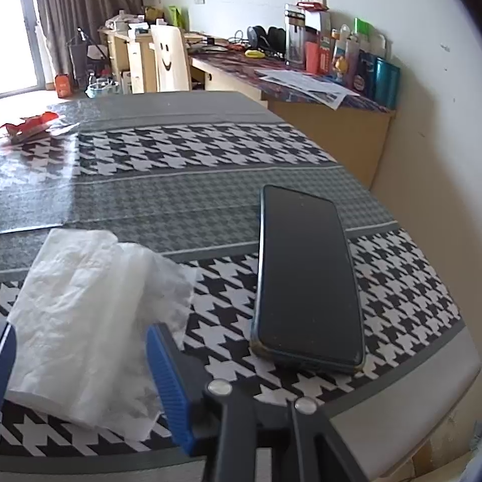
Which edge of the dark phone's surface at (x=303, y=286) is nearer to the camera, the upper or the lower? Lower.
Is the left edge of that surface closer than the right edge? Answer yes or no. Yes.
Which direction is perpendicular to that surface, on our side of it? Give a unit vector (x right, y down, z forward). (0.22, -0.74, -0.64)
